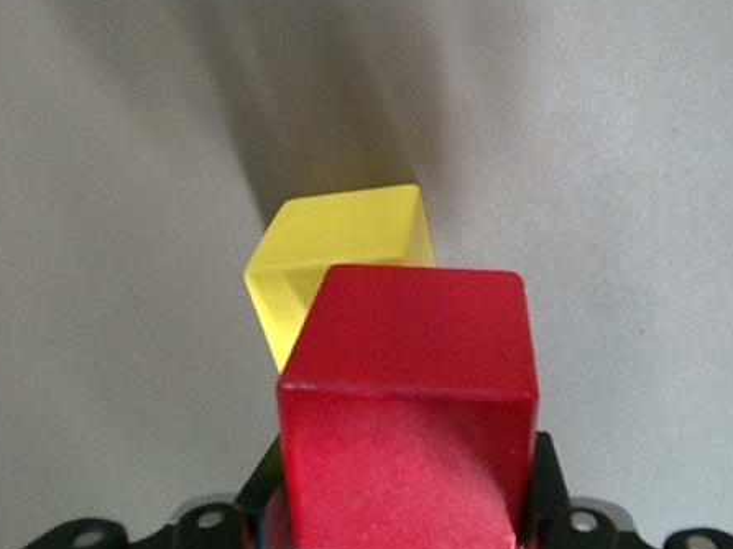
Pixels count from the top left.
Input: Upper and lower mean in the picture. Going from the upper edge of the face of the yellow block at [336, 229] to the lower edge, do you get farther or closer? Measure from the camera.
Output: closer
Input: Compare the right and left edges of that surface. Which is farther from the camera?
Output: the left edge
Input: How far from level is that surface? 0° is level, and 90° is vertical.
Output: 90°
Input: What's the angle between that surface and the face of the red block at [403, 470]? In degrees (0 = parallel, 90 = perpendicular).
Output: 83°
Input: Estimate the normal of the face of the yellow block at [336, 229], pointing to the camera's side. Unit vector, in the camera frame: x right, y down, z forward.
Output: (-0.19, -0.85, -0.49)
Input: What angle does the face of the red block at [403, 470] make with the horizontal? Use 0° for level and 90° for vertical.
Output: 7°
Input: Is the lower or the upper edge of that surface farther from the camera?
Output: the lower edge
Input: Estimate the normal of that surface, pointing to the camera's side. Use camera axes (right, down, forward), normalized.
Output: (-0.16, 0.42, -0.89)
